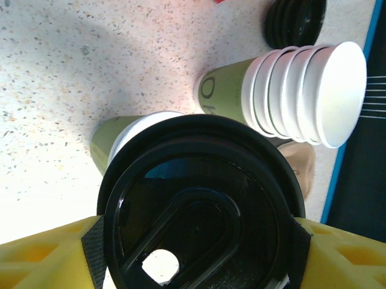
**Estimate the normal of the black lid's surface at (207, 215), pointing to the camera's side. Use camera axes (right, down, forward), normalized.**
(-0.06, 0.07, -1.00)

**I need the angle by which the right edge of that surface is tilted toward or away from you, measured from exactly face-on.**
0°.

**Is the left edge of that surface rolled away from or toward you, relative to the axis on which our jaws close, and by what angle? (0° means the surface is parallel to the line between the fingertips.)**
3° away.

